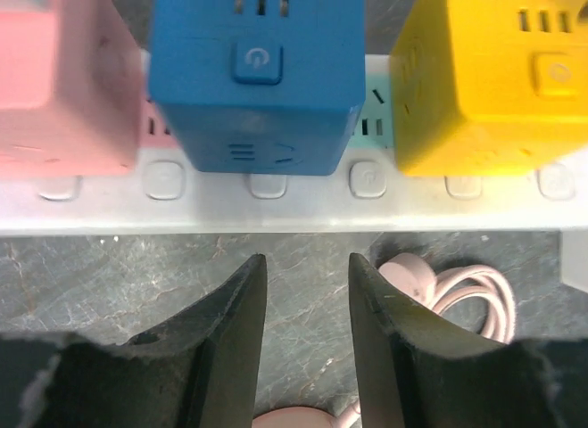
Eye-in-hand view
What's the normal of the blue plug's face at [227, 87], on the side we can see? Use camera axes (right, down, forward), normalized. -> x=0.03, y=-0.10, z=-0.99
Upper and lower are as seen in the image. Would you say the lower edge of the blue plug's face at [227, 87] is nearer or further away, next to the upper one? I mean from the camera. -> Nearer
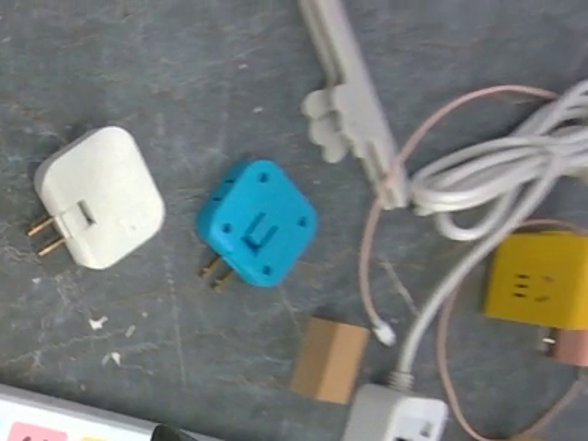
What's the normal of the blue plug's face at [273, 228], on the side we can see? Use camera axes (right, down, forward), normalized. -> x=0.67, y=0.07, z=-0.74
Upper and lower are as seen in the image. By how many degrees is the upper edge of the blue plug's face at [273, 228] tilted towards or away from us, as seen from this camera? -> Towards by 6°
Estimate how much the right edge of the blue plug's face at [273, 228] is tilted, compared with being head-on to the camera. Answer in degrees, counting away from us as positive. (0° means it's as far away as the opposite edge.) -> 40
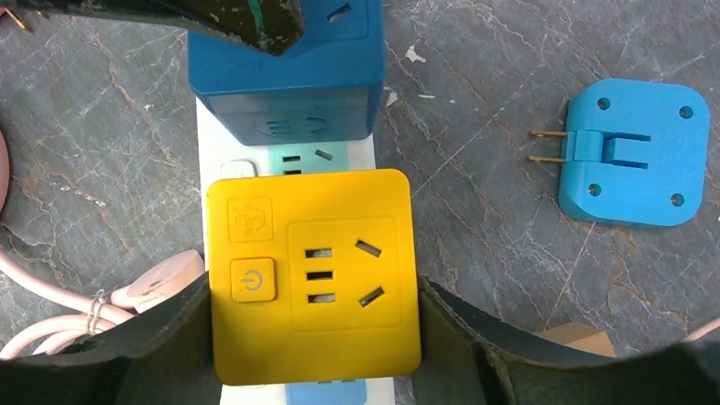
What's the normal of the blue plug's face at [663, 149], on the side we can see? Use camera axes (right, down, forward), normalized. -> x=0.01, y=-0.11, z=-0.99
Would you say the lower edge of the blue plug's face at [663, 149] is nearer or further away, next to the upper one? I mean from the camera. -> Nearer
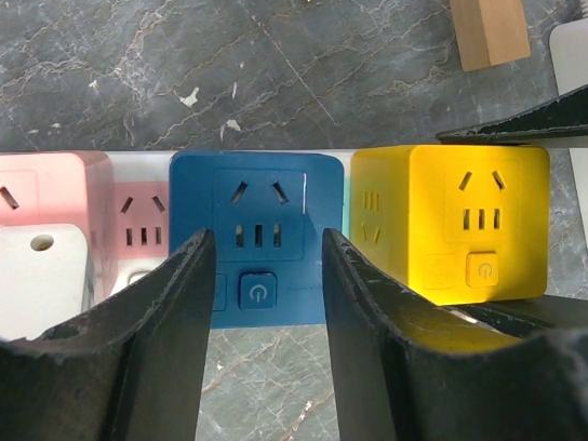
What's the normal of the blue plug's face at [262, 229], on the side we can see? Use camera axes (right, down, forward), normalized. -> x=0.24, y=0.14, z=-0.96
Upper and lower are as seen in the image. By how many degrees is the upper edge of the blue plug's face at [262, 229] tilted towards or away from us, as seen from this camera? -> Towards by 10°
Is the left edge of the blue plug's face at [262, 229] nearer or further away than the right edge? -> Nearer
